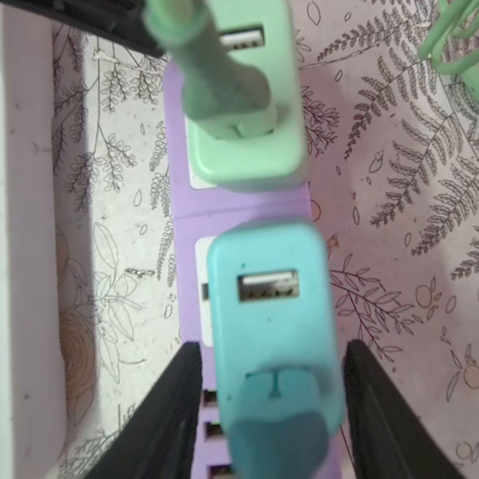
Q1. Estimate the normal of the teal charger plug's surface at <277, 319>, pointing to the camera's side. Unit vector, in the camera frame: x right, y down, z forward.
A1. x=-0.18, y=0.04, z=-0.98

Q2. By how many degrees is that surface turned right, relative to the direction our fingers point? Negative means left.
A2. -7

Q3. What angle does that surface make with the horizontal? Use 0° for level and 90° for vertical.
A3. 3 deg

